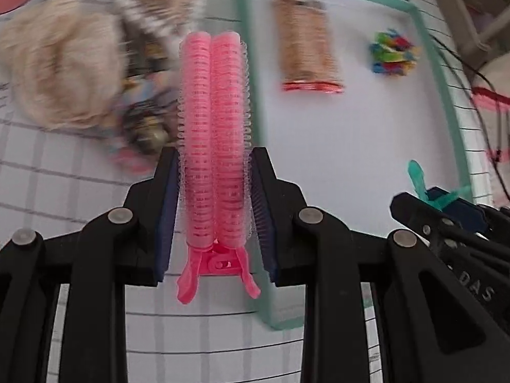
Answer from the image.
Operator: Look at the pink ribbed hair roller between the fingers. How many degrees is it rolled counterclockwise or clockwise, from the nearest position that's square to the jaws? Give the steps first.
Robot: Ends: upper <210, 32>; lower <217, 303>
Axis, lower to upper (right, down, forward): x=-0.03, y=-0.99, z=-0.15
Fingers: x=-0.13, y=-0.59, z=0.80
Result: Counterclockwise by 2 deg
